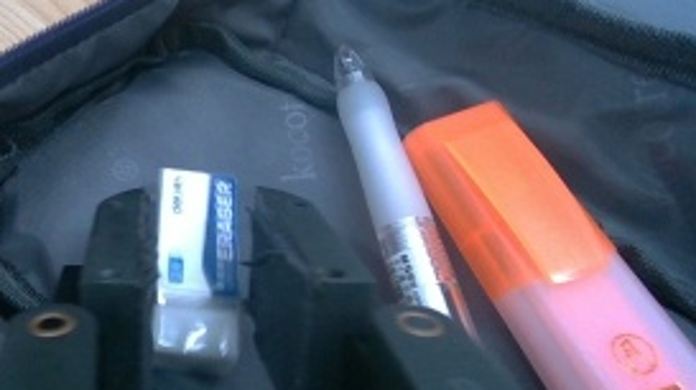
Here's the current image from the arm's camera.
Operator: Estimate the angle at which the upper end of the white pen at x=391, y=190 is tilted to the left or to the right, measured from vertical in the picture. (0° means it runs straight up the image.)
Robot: 20° left
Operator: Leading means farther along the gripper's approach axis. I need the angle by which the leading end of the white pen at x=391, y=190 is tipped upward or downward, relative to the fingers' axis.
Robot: 41° up
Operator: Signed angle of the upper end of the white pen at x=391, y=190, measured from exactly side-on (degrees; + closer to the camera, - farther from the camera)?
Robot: -30
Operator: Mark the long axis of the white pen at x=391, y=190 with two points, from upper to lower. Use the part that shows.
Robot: x=338, y=47 and x=446, y=341
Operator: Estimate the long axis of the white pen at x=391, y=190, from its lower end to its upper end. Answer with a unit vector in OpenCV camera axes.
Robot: [-0.26, -0.84, 0.47]
